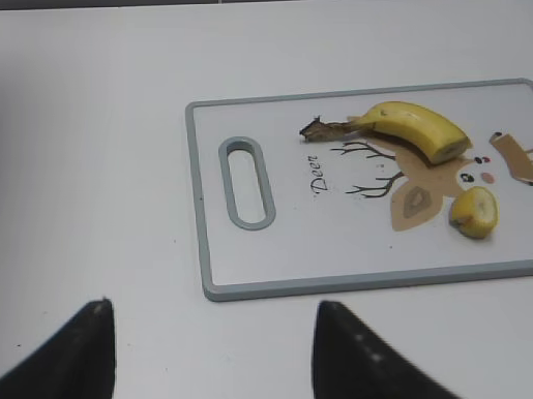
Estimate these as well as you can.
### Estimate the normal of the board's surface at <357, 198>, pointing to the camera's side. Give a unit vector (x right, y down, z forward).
x=0.08, y=-0.64, z=-0.76

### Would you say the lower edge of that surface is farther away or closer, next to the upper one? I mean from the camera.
closer

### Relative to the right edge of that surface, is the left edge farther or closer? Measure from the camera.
closer

